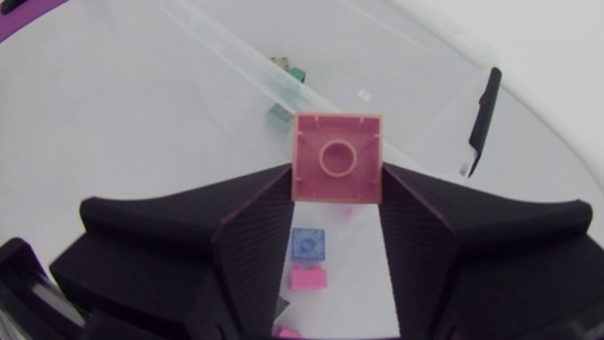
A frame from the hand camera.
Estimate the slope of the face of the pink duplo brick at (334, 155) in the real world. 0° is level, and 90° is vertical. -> 32 degrees.
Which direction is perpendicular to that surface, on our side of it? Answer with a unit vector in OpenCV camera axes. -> x=-0.15, y=0.03, z=-0.99
